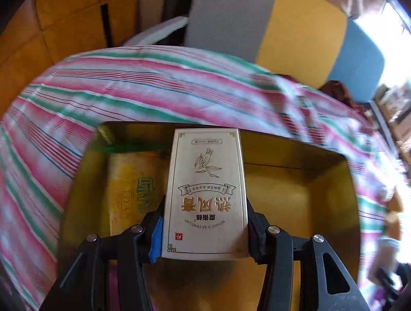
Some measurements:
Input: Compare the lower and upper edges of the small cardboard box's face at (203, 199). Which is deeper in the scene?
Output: the upper edge
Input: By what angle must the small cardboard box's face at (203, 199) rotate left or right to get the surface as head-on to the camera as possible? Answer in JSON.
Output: {"turn": "none", "degrees": 0}
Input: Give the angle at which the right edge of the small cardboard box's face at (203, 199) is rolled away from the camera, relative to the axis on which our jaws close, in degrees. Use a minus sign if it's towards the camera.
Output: 0
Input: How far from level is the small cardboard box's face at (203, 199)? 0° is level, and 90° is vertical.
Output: 5°
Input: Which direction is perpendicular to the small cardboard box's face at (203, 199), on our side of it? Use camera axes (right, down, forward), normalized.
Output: (0.02, -0.53, -0.85)
